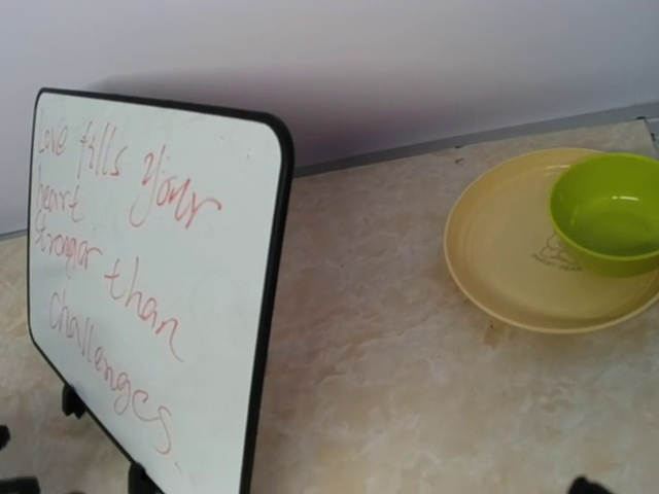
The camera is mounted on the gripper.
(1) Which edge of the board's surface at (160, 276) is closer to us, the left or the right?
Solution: right
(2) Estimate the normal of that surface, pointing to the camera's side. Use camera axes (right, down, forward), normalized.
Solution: x=-0.67, y=0.07, z=-0.74
